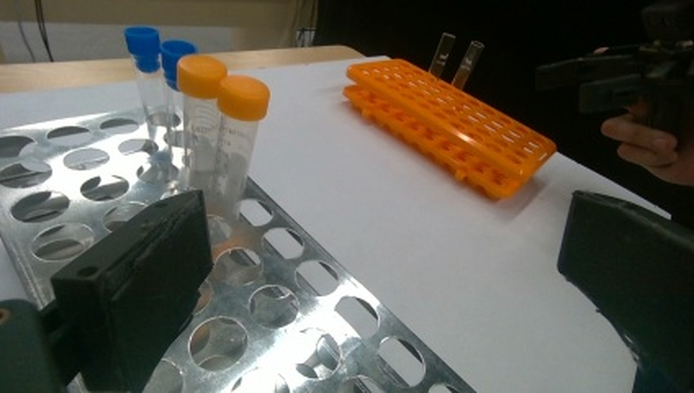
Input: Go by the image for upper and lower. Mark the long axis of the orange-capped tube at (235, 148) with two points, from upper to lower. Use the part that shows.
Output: (247, 76) and (224, 218)
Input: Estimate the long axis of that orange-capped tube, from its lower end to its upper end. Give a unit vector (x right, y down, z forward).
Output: (0.33, -0.71, -0.63)
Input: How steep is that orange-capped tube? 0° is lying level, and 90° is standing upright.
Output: 85°
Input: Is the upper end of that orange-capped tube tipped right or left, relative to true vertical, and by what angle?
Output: Right by 4°
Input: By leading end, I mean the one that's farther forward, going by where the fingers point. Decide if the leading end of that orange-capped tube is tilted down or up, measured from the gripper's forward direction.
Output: Down
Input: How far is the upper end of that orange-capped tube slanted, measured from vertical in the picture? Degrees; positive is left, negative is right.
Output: -9
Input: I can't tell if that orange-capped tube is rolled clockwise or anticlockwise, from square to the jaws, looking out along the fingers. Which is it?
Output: Clockwise
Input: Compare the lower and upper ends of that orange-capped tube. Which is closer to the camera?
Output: The upper end
